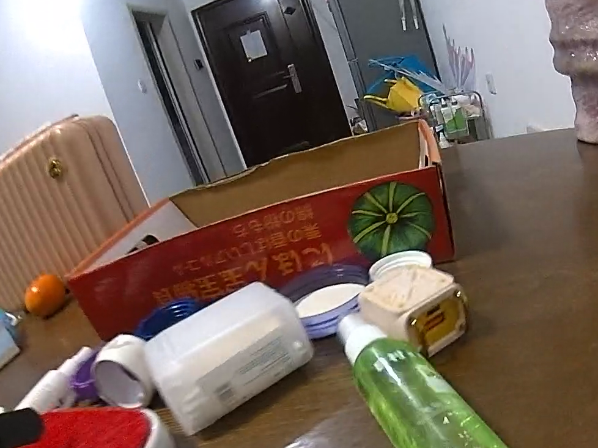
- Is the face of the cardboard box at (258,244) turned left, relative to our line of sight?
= yes
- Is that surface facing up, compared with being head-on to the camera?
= no
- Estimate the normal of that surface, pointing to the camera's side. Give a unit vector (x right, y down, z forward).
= x=-0.18, y=0.39, z=-0.91
